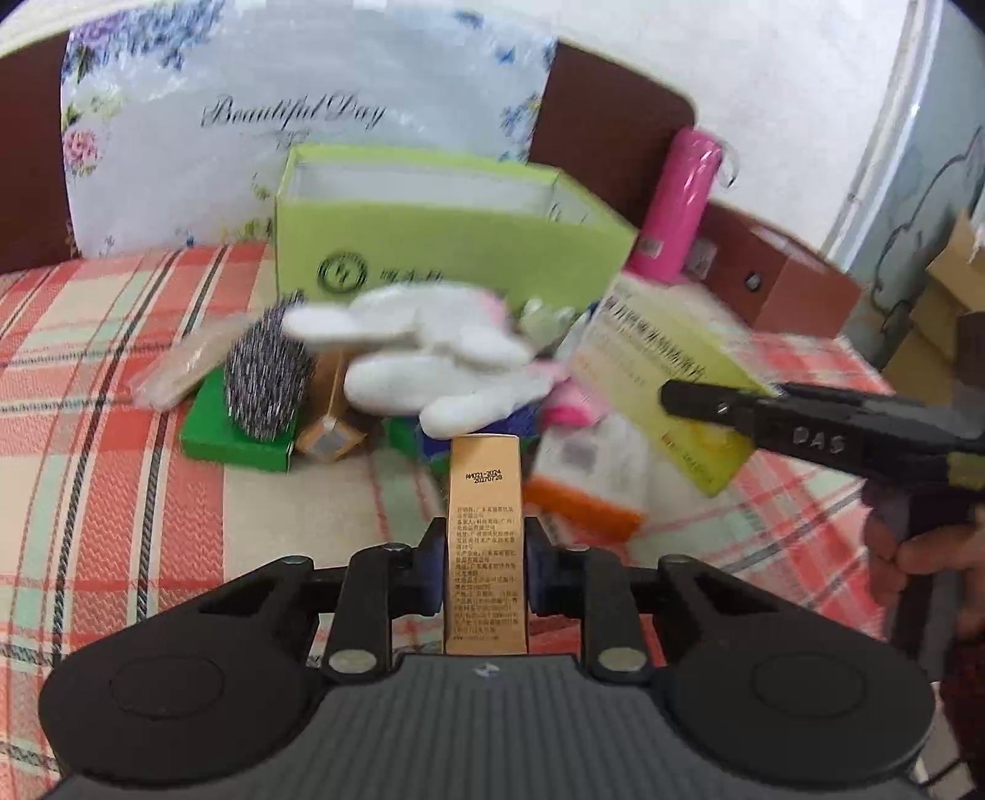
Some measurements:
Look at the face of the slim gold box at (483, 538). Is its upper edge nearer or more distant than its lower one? more distant
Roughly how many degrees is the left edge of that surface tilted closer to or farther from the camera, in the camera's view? 3 degrees farther
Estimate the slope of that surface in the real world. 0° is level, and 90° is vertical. 18 degrees
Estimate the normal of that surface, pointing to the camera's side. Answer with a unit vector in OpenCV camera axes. (-0.03, -0.60, -0.80)
